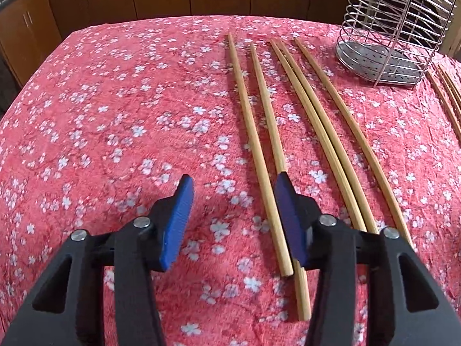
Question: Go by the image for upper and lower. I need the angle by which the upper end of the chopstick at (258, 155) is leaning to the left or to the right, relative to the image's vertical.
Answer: Left by 14 degrees.

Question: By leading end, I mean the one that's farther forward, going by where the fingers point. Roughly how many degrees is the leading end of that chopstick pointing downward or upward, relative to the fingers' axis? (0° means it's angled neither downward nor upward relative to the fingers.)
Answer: Up by 34 degrees.

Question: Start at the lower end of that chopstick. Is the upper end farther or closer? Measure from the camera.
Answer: Farther.

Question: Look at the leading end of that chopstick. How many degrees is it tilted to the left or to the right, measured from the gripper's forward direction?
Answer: Left by 10 degrees.

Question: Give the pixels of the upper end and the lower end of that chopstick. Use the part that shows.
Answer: (227, 33) and (286, 276)

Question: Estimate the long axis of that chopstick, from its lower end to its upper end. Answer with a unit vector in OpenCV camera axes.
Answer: x=-0.13, y=-0.88, z=0.46

